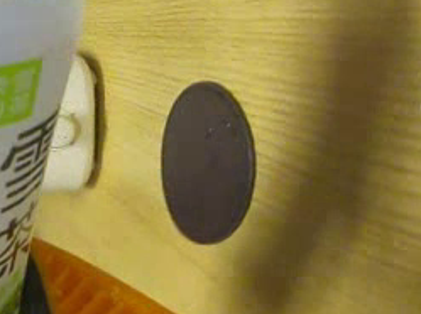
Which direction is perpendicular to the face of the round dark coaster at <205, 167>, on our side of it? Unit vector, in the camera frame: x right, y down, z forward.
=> x=-0.85, y=0.03, z=-0.52
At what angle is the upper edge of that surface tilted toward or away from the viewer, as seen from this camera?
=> 4° toward the viewer
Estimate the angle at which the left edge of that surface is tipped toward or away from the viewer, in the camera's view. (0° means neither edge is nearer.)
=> 59° away from the viewer
